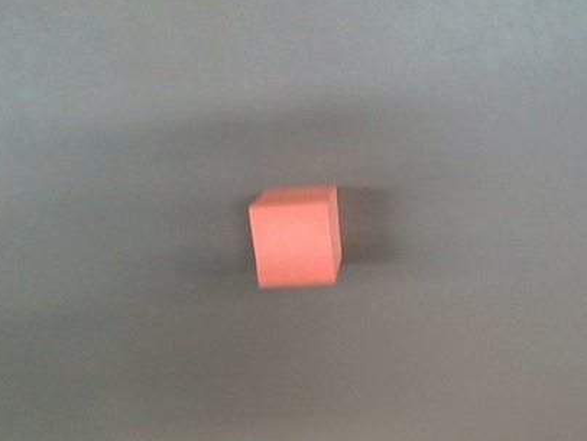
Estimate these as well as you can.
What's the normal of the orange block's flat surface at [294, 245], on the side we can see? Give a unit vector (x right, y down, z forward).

[-0.17, 0.23, -0.96]

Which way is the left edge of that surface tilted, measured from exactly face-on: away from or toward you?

away

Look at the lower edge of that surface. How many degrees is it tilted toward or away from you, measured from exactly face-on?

16° away

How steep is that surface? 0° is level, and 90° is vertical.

3°

